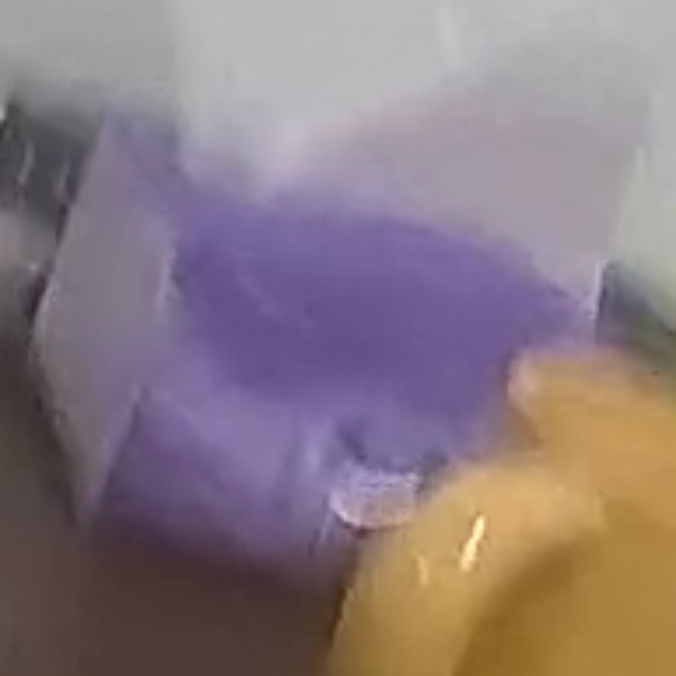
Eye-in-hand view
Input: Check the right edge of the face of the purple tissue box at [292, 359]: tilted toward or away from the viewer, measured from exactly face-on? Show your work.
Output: Normal (right, down, forward): (0.54, -0.09, -0.84)
Result: away from the viewer
